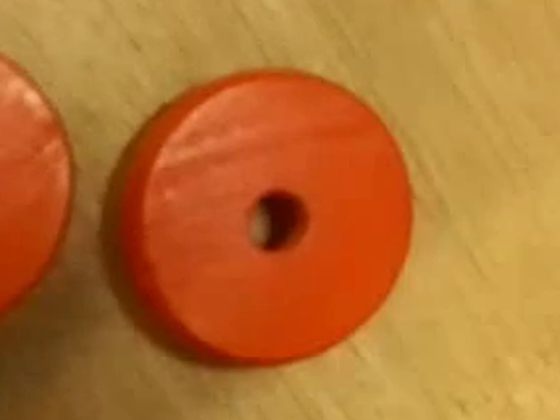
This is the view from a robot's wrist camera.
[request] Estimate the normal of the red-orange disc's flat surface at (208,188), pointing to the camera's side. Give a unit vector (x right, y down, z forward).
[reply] [0.33, -0.04, -0.94]
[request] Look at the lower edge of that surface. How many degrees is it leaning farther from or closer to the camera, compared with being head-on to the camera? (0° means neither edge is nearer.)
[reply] Closer by 3 deg.
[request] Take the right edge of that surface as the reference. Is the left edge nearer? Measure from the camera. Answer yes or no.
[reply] Yes.
